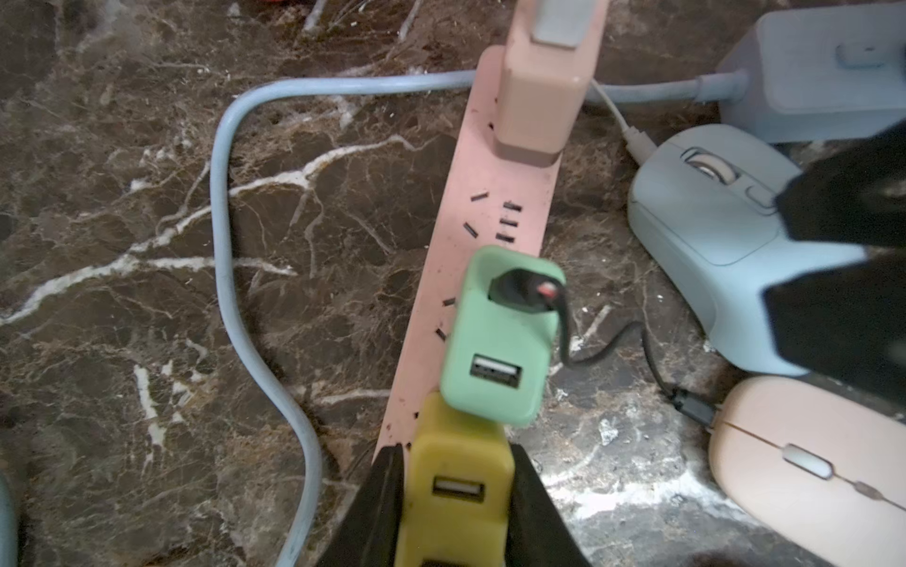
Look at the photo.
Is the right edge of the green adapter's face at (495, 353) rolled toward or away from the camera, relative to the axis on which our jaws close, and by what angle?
3 degrees toward

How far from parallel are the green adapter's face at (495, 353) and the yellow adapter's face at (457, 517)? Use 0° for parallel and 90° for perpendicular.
2 degrees

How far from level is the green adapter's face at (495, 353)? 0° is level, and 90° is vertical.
4 degrees

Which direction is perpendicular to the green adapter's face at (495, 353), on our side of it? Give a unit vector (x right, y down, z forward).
[-0.04, -0.04, -1.00]

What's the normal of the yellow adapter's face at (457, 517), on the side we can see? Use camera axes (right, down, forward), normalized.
[-0.01, -0.03, -1.00]

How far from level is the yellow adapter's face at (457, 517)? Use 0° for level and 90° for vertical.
5 degrees

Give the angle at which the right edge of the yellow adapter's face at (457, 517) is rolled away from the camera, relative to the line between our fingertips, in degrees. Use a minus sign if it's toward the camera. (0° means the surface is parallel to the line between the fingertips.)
-1

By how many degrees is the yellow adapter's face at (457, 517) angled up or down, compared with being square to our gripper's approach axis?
29 degrees up

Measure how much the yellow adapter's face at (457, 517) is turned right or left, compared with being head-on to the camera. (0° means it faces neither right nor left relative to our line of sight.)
0 degrees

